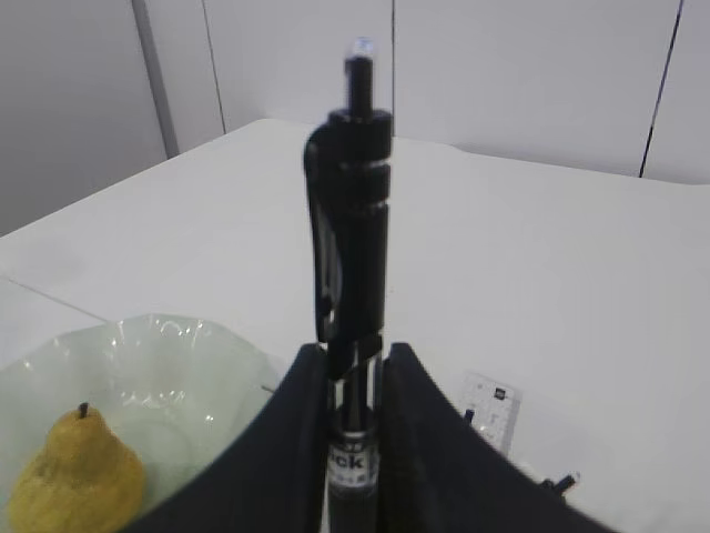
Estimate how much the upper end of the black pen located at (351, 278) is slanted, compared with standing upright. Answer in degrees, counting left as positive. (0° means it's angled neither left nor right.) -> -3
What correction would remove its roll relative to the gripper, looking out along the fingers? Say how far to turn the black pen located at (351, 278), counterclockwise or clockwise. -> Turn it 1° clockwise.
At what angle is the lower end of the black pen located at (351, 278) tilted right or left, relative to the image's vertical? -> 1° right.
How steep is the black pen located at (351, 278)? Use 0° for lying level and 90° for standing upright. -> 83°.
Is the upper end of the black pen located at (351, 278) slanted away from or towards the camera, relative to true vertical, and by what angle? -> 6° away.
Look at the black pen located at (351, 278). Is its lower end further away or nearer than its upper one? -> Further away.
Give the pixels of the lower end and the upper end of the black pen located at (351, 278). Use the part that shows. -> (355, 532) and (347, 39)
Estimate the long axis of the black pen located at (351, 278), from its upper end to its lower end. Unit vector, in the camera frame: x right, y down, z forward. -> (0.01, 0.89, 0.45)
